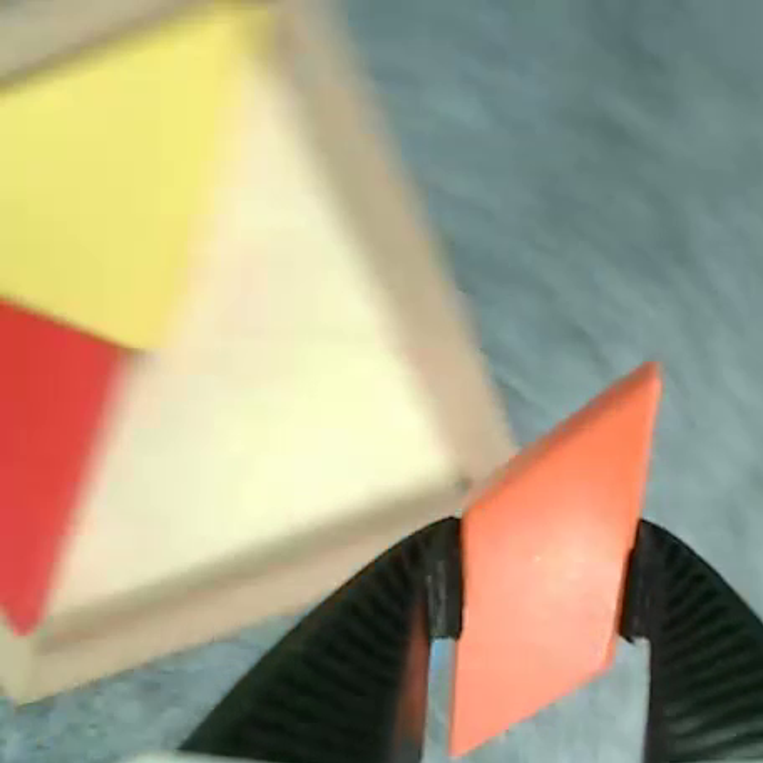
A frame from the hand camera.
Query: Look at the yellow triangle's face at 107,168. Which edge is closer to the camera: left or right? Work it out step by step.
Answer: Normal (right, down, forward): [-0.08, 0.24, -0.97]
Result: The right edge
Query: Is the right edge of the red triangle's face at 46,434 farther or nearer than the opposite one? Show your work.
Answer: Normal (right, down, forward): [-0.10, 0.25, -0.96]
Result: Nearer
